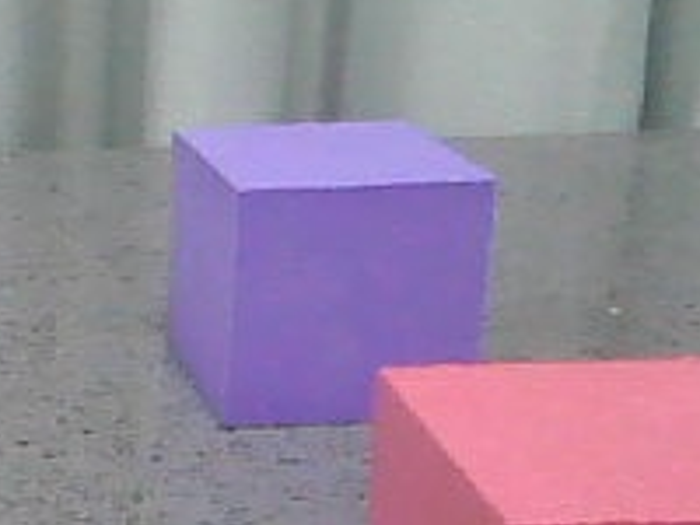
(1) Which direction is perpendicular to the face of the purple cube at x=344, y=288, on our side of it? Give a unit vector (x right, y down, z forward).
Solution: (0.31, 0.33, -0.89)
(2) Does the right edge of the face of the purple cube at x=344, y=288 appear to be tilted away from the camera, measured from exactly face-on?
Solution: Yes
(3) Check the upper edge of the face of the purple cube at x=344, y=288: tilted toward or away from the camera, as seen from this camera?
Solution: Toward
